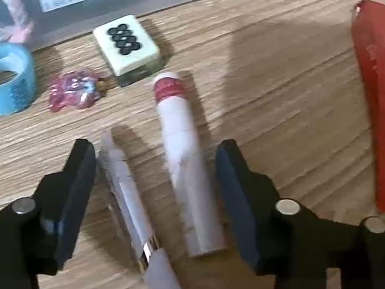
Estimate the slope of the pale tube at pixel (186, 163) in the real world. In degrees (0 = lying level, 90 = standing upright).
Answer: 4 deg
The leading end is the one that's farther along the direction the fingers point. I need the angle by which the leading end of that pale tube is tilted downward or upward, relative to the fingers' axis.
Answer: 39 deg up
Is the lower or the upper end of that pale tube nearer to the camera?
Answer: lower
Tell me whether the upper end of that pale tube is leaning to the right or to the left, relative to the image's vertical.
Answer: left
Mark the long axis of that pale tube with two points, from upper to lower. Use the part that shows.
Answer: (163, 72) and (208, 253)
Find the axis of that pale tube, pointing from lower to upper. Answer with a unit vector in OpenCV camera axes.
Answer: x=-0.25, y=-0.91, z=0.34
